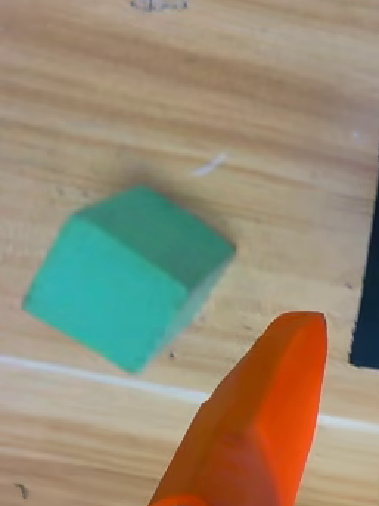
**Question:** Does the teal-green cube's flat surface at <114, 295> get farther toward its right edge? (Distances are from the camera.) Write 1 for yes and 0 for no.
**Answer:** 0

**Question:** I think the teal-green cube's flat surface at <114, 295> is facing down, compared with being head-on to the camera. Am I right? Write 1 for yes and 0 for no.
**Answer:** 1

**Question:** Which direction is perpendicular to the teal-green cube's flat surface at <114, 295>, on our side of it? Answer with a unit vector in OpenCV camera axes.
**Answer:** [-0.40, 0.32, -0.86]

